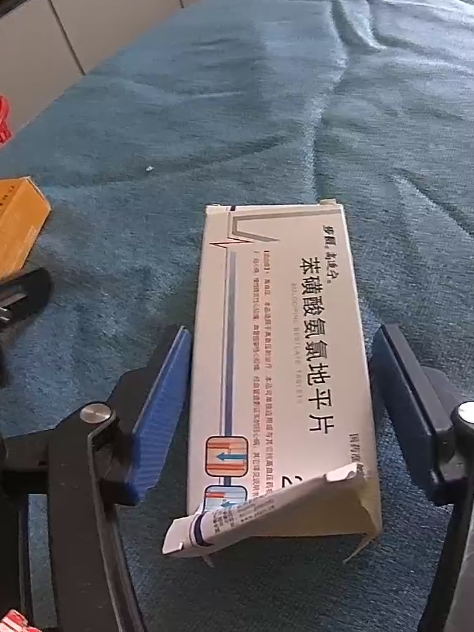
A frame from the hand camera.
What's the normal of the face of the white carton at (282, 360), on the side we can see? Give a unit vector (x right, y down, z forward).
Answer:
[-0.17, -0.45, -0.88]
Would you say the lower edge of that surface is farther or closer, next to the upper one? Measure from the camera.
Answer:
Closer
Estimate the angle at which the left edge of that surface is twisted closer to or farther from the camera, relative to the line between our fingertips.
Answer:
Farther by 5 deg
